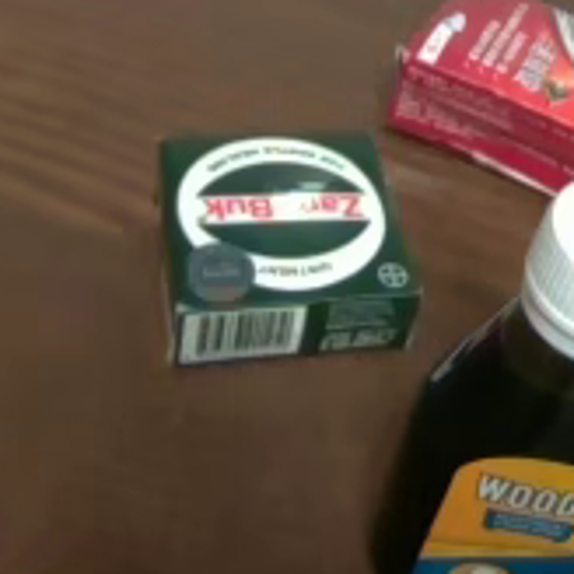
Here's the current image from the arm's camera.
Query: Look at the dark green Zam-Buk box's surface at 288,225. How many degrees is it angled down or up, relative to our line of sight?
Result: 40 deg up
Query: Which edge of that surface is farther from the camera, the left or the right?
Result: right
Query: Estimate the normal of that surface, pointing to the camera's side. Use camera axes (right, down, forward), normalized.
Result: (0.13, -0.60, -0.79)
